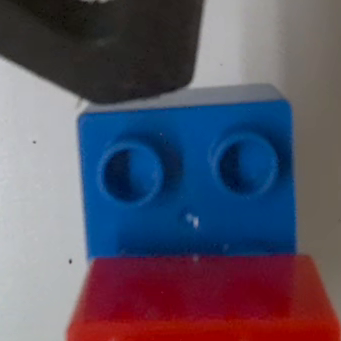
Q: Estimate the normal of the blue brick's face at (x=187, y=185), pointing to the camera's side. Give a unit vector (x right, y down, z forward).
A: [0.00, 0.16, -0.99]
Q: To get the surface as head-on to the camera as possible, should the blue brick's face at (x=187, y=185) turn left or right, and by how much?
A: Turn it 2° left
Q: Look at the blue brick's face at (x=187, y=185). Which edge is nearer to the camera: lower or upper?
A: Upper
